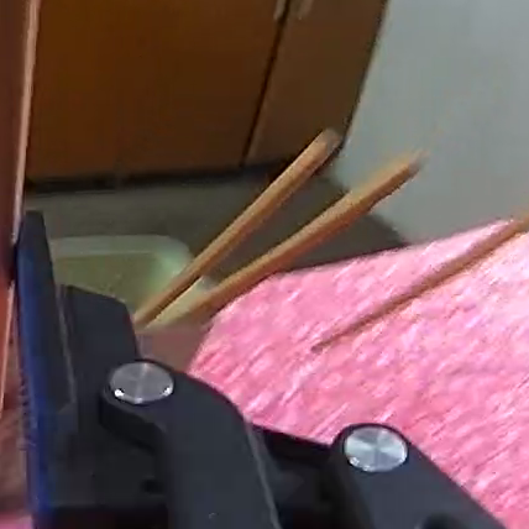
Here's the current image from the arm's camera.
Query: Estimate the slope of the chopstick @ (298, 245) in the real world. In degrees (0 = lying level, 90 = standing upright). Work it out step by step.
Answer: Ends: right (423, 154); left (168, 328)
Axis, left to right (right, down, forward): (0.75, -0.48, -0.46)
Up: (0.31, -0.79, -0.53)
Result: 59°
